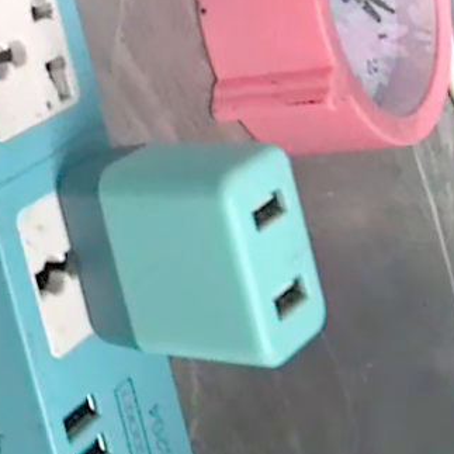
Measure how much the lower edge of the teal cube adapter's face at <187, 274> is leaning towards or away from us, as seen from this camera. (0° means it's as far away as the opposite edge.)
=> 26 degrees away
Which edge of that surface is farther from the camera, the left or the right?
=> left
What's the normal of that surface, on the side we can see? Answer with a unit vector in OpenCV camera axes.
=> [-0.34, 0.37, -0.87]
